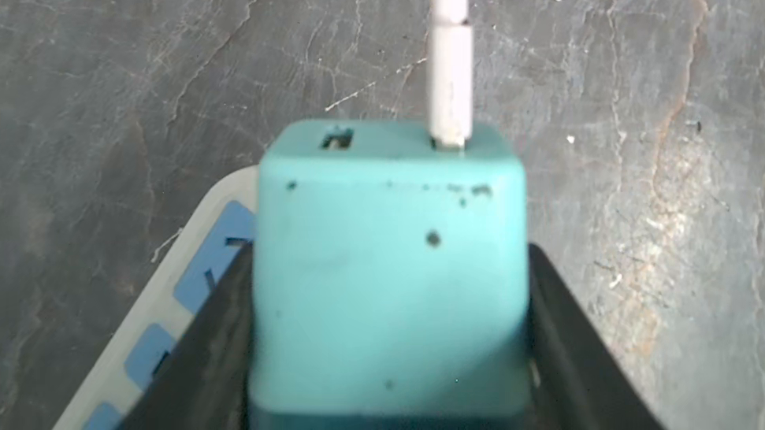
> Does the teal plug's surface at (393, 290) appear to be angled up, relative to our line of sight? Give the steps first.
Normal (right, down, forward): [-0.02, 0.32, -0.95]
Result: no
